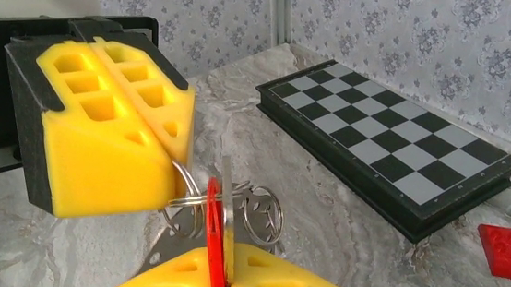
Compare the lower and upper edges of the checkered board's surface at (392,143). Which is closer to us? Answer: the lower edge
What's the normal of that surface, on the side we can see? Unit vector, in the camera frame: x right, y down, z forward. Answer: x=-0.04, y=-0.77, z=-0.63
